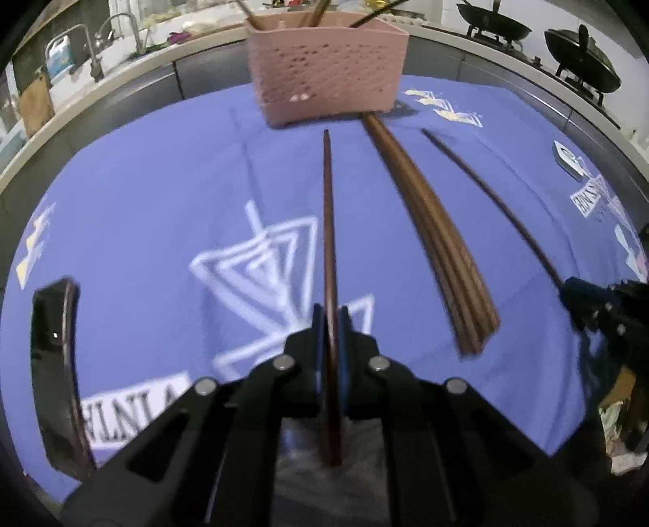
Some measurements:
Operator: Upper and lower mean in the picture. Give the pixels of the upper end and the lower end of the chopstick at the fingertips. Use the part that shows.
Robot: x=326, y=129 and x=334, y=466
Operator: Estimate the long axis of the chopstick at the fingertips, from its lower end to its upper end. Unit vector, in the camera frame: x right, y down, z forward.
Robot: (-0.01, -0.85, 0.53)
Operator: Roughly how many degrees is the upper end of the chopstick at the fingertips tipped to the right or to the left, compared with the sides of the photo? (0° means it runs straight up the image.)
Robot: To the left by 1°
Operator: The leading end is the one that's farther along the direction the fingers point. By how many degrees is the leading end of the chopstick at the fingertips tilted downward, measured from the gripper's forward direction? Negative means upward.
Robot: -41
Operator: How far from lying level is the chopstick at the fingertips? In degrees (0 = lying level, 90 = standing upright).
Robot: 2°
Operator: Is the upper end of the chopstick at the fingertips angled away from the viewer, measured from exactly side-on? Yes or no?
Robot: Yes
